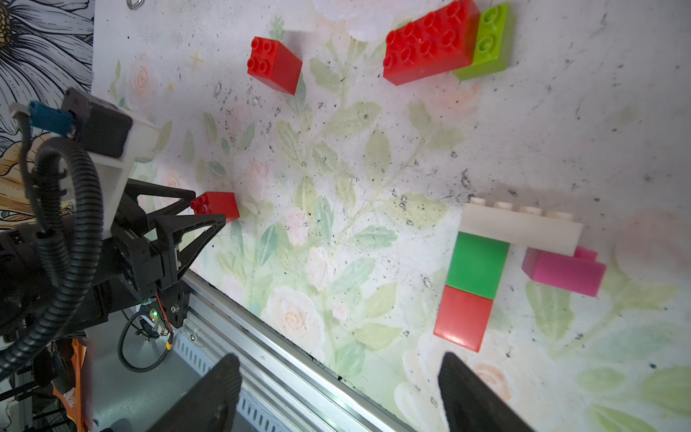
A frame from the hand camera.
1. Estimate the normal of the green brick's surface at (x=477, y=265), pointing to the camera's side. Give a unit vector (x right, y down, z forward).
(-0.44, 0.05, -0.90)
